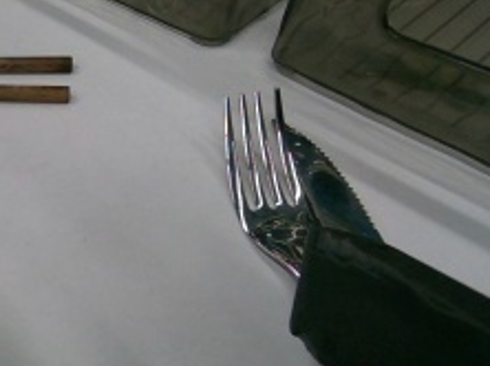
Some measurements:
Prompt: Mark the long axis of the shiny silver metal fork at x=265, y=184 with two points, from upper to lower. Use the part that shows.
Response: x=240, y=94 and x=291, y=277

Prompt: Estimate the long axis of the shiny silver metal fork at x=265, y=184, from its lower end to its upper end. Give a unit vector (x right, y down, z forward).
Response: [-0.18, -0.76, 0.62]

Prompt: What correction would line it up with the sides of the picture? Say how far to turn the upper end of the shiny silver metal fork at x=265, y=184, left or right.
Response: turn it right by 16°

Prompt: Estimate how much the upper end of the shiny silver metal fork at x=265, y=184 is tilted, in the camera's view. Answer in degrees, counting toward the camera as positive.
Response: -39

